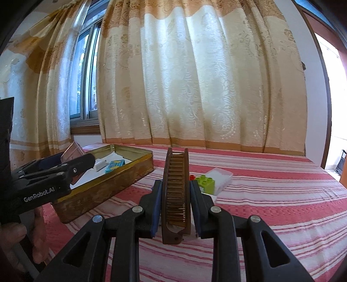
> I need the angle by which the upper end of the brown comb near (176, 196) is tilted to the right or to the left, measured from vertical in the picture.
2 degrees right
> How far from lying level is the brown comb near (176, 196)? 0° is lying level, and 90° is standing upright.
27 degrees
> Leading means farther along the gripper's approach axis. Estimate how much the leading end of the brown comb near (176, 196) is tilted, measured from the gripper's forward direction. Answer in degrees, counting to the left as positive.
-2
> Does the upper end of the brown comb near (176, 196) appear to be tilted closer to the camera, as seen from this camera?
No
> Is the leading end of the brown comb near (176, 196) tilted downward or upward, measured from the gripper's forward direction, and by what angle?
29 degrees up
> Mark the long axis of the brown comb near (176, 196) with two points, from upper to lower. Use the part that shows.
(178, 148) and (175, 244)
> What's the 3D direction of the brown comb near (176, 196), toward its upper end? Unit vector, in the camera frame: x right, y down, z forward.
x=0.04, y=-0.64, z=0.77
